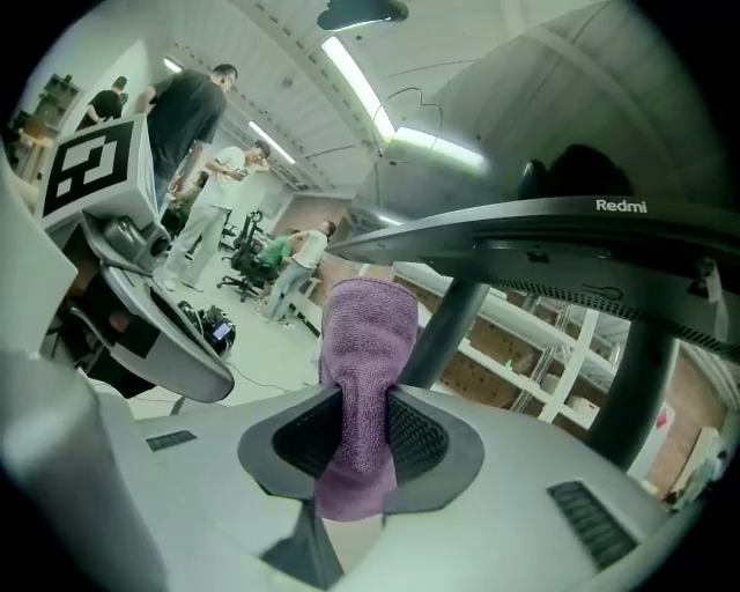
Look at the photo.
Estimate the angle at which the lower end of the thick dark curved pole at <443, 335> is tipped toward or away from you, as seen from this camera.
2 degrees toward
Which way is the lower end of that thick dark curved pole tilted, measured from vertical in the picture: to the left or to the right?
left
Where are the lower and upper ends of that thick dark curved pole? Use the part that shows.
<409, 390> and <472, 278>
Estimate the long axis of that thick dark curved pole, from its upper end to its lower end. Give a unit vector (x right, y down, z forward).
(-0.50, 0.87, -0.02)
